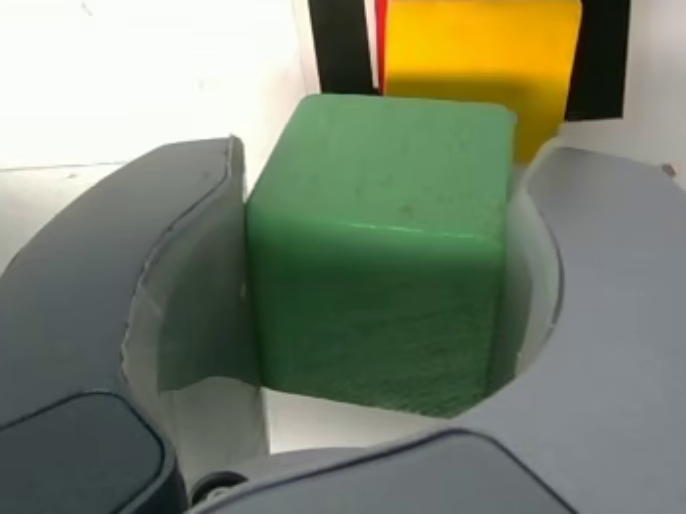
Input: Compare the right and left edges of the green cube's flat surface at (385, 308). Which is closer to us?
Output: right
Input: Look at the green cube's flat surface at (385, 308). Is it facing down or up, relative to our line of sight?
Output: down
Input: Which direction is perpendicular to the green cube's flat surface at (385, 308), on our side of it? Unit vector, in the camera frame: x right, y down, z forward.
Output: x=-0.18, y=0.58, z=-0.79
